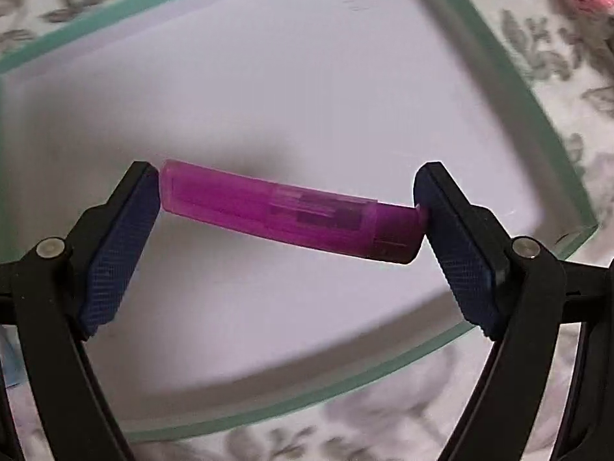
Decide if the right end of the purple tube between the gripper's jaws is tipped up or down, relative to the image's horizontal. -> Down.
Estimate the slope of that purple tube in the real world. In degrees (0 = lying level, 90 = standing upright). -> 8 degrees.
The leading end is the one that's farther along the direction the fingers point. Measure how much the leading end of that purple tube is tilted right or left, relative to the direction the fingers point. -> 72 degrees left.
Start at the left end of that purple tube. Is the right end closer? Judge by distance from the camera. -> Yes.
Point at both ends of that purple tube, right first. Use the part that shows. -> [423, 240] and [157, 180]
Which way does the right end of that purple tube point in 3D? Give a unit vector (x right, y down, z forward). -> (0.96, 0.22, -0.15)
